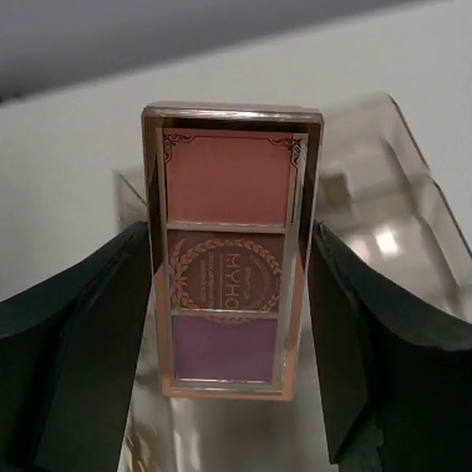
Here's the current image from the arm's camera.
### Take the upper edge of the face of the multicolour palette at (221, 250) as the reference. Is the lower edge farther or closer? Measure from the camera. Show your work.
Normal (right, down, forward): x=-0.02, y=0.52, z=-0.85
Result: Farther.

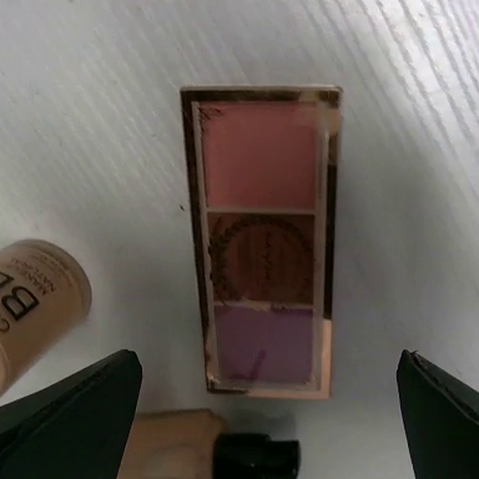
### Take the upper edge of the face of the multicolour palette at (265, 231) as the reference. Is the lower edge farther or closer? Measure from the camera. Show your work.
Normal (right, down, forward): x=-0.19, y=0.30, z=-0.94
Result: Farther.

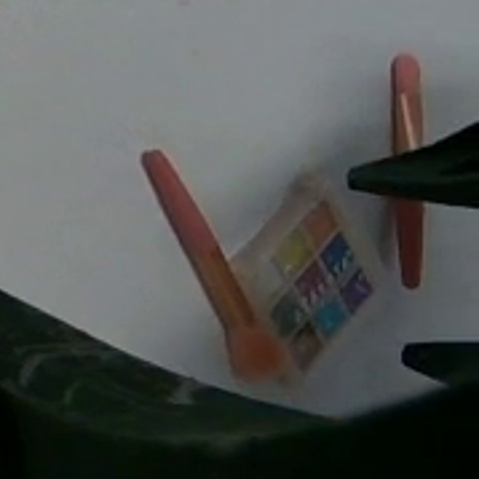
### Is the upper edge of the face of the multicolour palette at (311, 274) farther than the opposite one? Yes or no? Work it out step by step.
Normal (right, down, forward): x=0.79, y=0.12, z=-0.60
Result: No.

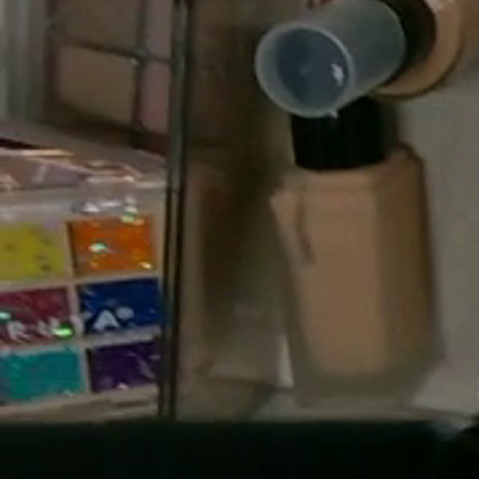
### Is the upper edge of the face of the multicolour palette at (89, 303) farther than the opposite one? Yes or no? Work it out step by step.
Normal (right, down, forward): x=-0.02, y=0.54, z=-0.84
Result: No.

